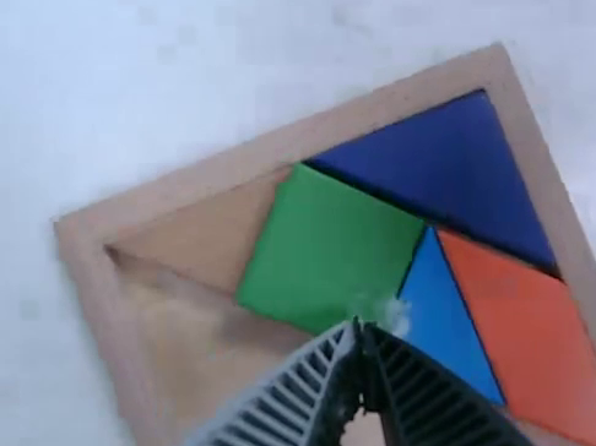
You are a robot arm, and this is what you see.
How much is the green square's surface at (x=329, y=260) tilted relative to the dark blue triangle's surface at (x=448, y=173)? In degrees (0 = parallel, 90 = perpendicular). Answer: 3 degrees
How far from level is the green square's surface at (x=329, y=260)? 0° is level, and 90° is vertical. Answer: 3 degrees
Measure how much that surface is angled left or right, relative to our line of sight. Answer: left by 5 degrees
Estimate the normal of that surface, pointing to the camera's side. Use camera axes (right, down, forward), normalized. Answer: (-0.14, -0.09, -0.99)
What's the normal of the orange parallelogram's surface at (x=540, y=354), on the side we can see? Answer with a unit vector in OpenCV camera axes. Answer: (-0.08, -0.12, -0.99)
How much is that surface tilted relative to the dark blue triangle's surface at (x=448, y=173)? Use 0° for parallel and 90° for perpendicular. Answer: 1 degree
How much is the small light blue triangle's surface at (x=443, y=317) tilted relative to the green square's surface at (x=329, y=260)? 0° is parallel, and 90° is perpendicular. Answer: 3 degrees
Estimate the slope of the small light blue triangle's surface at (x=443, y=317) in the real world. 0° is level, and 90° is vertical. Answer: 1 degree
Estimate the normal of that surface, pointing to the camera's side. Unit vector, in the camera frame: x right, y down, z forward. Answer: (-0.10, -0.11, -0.99)
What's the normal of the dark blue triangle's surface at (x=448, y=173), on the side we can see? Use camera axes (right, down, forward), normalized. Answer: (-0.11, -0.12, -0.99)
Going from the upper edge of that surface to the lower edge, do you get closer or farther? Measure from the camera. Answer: closer
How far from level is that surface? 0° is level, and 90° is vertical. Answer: 1 degree
